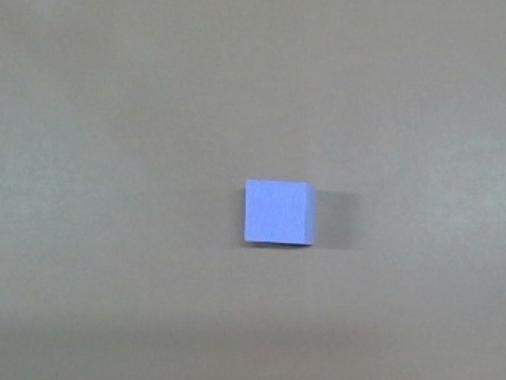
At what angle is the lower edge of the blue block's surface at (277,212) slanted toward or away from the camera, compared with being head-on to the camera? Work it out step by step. Normal (right, down, forward): [-0.25, -0.09, -0.97]
Result: toward the camera by 3°
